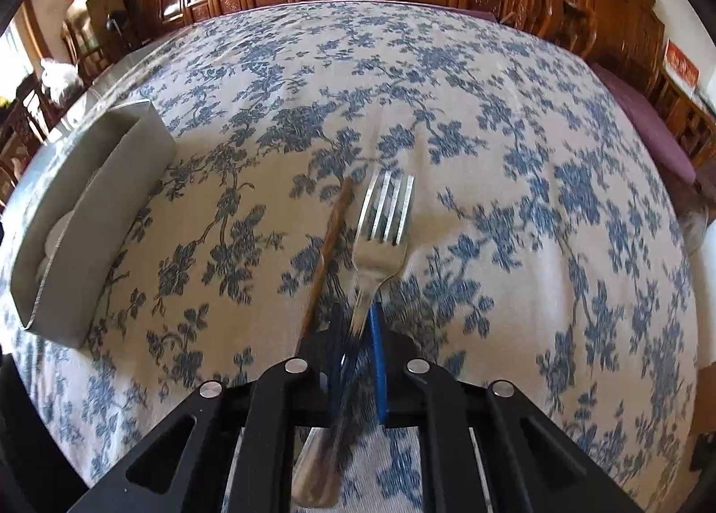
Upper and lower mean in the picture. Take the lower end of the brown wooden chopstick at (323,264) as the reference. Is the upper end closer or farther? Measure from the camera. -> farther
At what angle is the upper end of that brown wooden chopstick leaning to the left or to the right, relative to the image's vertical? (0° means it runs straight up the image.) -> right by 16°
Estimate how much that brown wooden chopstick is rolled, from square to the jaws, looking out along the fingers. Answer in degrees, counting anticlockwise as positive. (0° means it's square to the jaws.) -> -16
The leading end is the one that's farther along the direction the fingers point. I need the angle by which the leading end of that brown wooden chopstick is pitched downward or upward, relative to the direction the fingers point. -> up by 48°
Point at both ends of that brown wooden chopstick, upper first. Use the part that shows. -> (349,177) and (299,352)
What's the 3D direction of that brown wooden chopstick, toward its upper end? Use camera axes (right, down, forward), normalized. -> [0.21, -0.89, 0.41]
